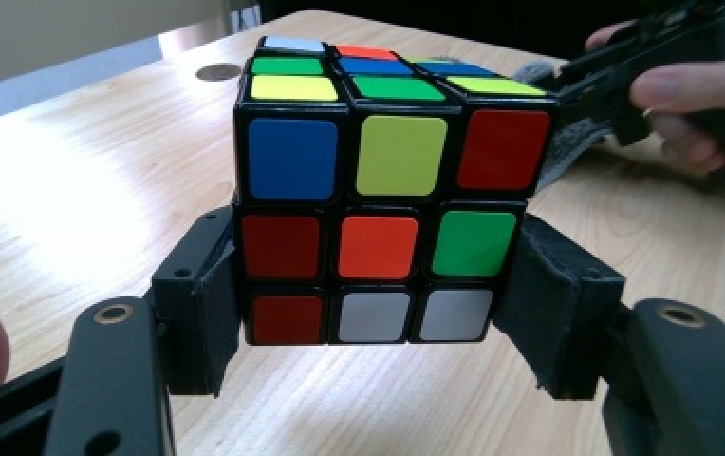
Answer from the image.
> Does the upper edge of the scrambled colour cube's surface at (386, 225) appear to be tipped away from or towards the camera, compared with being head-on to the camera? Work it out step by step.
Normal (right, down, forward): (0.13, 0.47, -0.87)
Result: Towards
